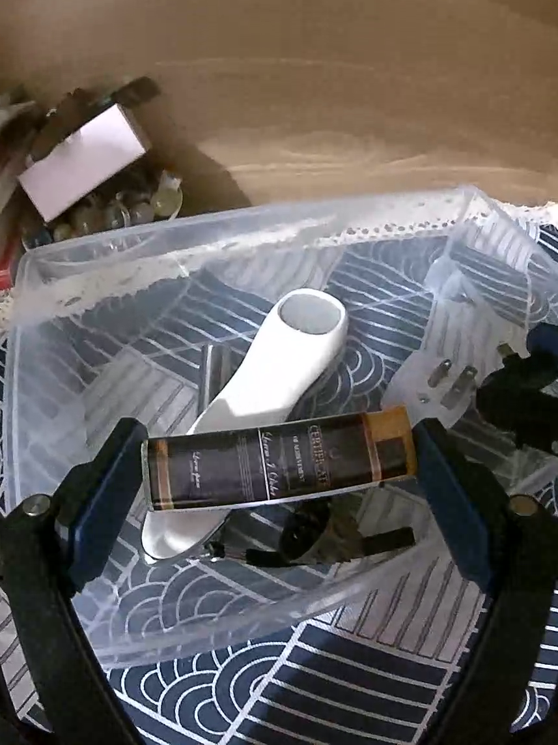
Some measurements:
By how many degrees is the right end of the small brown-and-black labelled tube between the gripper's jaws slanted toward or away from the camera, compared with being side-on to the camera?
5 degrees away.
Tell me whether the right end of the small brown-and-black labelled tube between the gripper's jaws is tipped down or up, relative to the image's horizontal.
Up.
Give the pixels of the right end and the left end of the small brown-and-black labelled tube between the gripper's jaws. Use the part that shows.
413,435 and 143,481
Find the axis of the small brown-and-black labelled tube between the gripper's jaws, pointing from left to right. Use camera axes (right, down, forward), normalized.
x=0.98, y=-0.14, z=0.12
